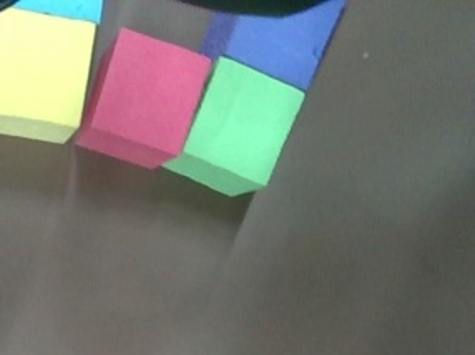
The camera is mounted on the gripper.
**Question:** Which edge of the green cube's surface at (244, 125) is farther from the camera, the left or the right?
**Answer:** The right edge

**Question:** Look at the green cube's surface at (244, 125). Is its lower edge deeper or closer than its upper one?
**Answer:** Closer

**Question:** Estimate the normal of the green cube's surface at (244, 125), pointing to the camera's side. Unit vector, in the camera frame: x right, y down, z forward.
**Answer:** x=0.37, y=-0.09, z=-0.92

